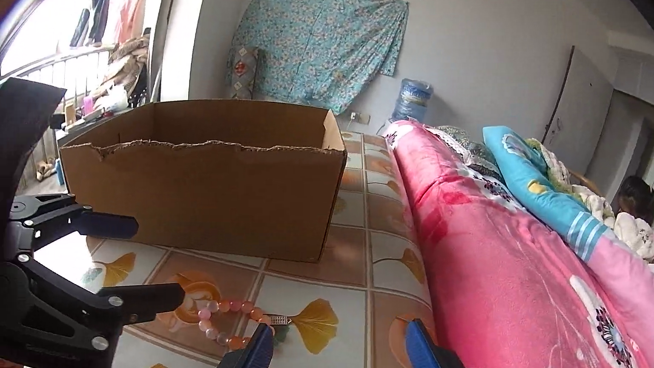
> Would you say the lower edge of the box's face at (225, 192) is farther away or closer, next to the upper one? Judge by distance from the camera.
farther away
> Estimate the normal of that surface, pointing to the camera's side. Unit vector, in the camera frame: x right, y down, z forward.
(0.04, 0.45, -0.89)
